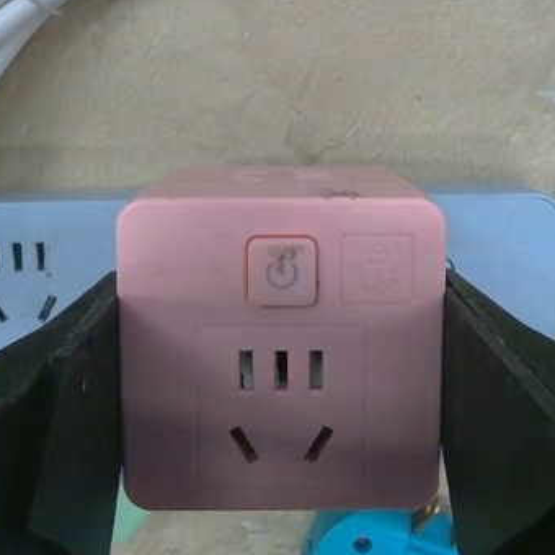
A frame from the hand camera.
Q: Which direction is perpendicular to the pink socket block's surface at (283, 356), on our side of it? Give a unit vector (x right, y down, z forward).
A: (-0.01, 0.23, -0.97)
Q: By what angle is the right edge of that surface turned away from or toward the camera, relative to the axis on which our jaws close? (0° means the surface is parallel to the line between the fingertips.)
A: away from the camera by 1°
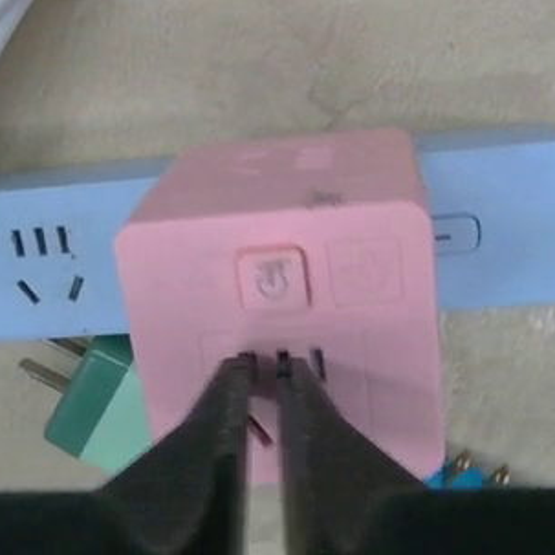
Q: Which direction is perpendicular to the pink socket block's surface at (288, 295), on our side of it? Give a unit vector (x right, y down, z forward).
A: (-0.09, 0.38, -0.92)
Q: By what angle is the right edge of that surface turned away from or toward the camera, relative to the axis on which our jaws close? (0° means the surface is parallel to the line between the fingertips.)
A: toward the camera by 6°
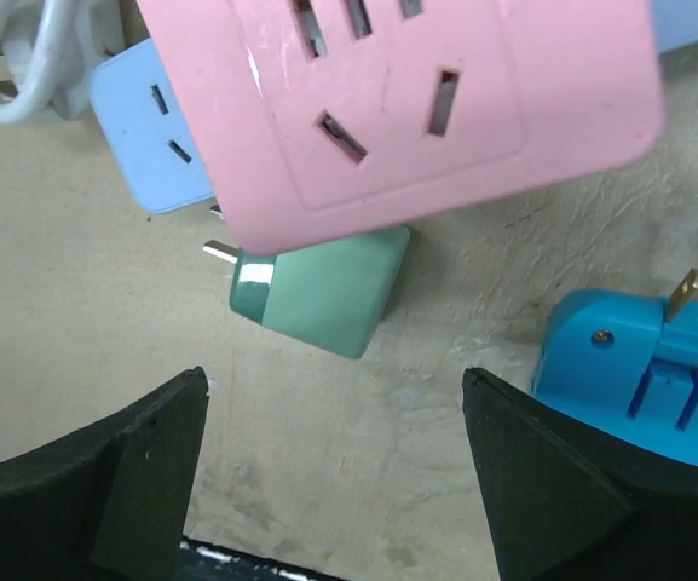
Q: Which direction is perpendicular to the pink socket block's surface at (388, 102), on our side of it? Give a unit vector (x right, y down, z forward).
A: (-0.34, 0.38, -0.86)
